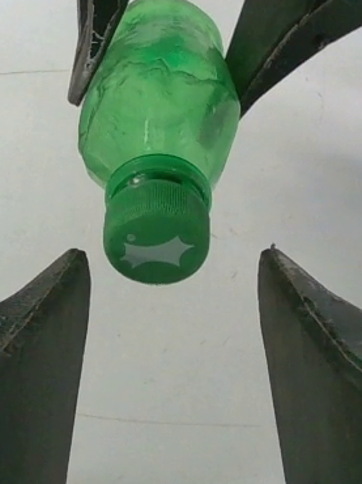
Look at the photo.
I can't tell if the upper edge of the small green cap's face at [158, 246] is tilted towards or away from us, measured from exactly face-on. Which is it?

towards

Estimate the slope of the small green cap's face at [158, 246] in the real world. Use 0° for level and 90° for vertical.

44°

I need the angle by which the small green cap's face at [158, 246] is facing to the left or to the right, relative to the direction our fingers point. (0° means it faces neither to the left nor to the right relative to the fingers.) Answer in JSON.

{"direction": "right", "degrees": 5}

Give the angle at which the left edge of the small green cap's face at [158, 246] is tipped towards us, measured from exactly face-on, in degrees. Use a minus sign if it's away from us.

4

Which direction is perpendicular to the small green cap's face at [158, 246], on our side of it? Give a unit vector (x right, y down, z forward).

x=0.09, y=0.61, z=-0.79

